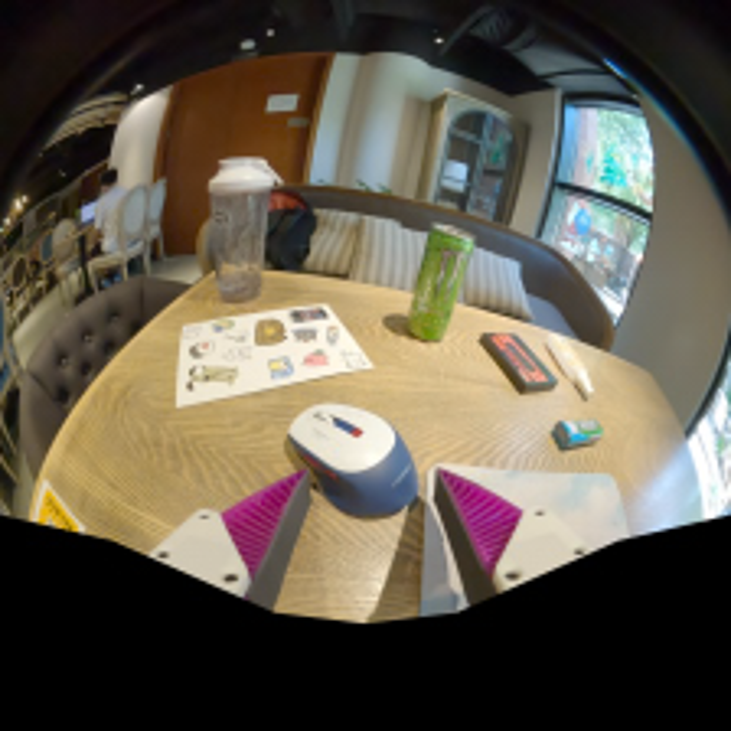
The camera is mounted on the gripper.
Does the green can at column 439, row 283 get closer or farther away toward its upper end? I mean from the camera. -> Closer.
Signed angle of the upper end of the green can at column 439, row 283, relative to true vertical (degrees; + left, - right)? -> -1
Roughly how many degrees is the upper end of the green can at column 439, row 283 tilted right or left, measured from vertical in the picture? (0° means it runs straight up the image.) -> Right by 17 degrees.
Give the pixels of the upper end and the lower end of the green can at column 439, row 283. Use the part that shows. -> column 454, row 227 and column 421, row 338
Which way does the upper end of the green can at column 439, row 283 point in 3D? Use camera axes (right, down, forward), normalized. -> (0.17, -0.78, -0.60)
